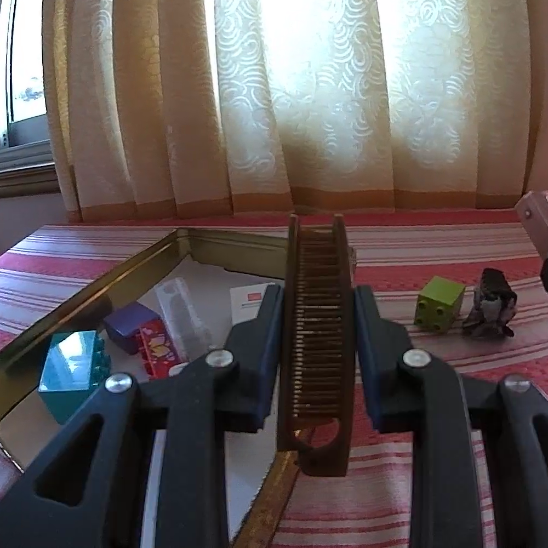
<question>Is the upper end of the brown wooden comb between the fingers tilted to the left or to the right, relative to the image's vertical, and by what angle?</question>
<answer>1 deg right</answer>
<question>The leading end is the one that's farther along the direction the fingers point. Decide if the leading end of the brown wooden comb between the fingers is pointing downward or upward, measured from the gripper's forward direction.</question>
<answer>Up</answer>
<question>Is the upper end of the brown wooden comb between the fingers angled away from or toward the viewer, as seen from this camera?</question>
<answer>Away</answer>
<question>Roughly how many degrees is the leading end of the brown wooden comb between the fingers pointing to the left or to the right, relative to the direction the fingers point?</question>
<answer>1 deg right</answer>
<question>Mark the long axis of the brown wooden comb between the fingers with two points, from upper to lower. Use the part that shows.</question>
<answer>321,215 and 316,477</answer>
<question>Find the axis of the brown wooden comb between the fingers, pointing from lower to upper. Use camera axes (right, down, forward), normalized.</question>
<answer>[0.09, -0.86, 0.49]</answer>
